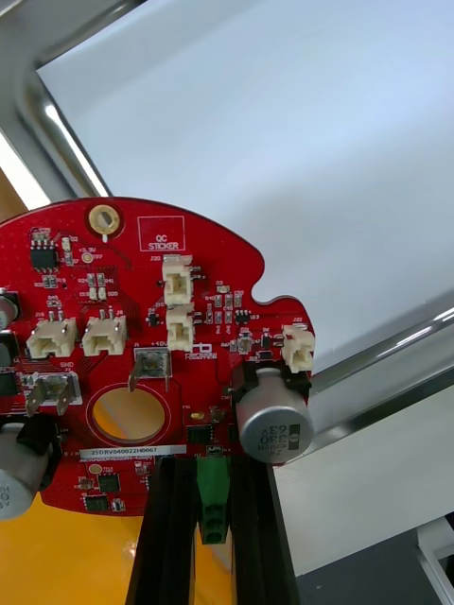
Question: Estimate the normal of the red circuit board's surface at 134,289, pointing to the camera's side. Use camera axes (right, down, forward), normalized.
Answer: (0.09, 0.37, -0.93)

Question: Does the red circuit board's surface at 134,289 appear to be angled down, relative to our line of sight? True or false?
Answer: True.

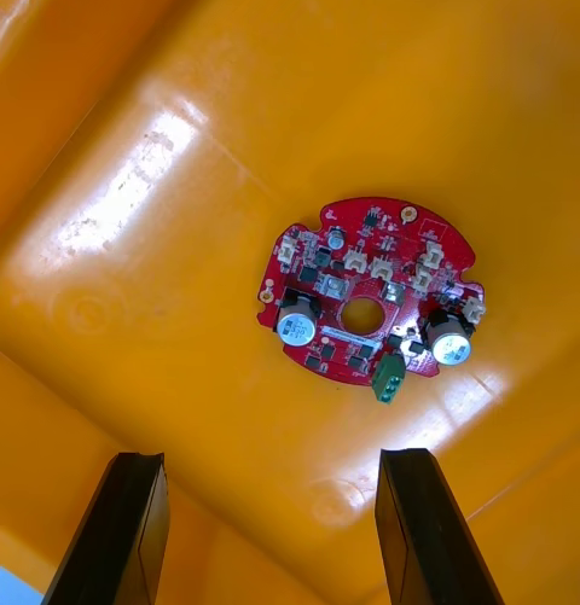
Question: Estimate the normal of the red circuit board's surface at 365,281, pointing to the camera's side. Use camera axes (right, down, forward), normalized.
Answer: (-0.08, 0.50, -0.86)

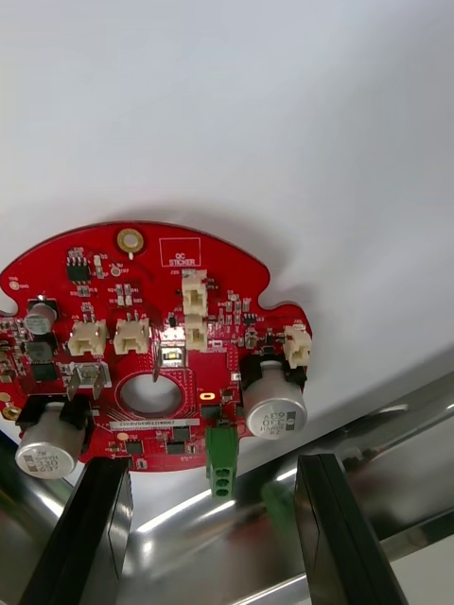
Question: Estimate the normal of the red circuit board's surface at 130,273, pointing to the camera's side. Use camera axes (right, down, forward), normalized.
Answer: (0.08, 0.53, -0.84)

